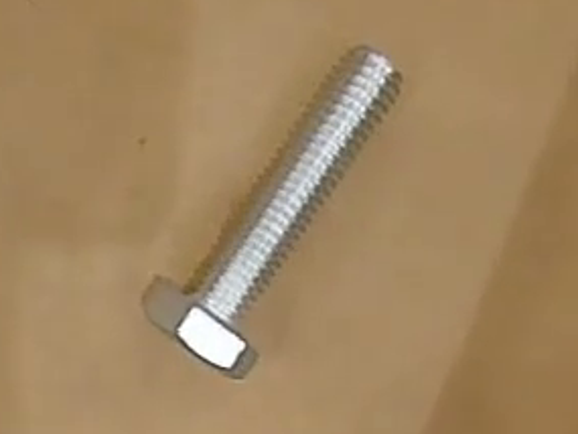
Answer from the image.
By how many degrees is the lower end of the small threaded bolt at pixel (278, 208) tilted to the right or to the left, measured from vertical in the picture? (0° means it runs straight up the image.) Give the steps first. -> Ends: lower (183, 347); upper (384, 54)
Result: 34° left
